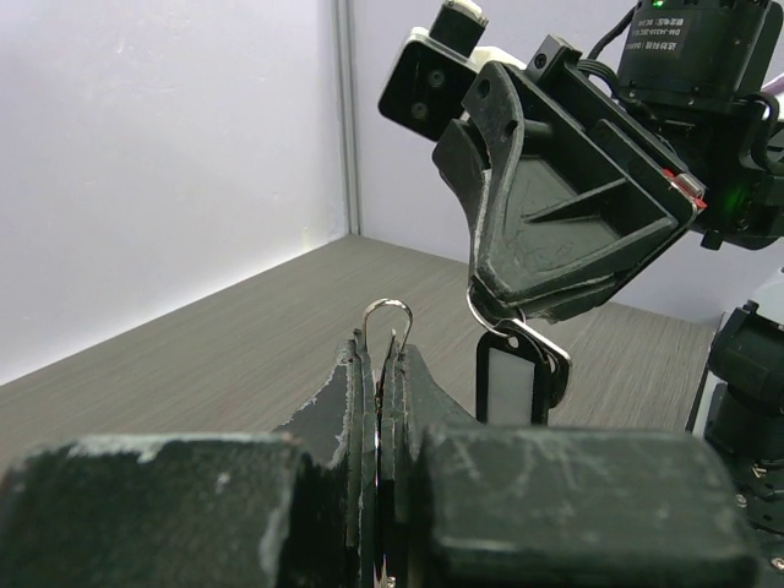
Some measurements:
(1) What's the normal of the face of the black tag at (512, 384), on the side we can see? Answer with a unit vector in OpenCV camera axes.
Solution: (-0.67, 0.24, -0.70)
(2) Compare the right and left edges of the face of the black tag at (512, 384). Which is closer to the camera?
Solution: right
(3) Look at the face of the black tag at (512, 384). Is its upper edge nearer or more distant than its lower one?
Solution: nearer
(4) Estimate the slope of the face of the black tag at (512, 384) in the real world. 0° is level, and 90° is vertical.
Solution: 83°
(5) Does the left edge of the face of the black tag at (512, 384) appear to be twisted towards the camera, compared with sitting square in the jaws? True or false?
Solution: false
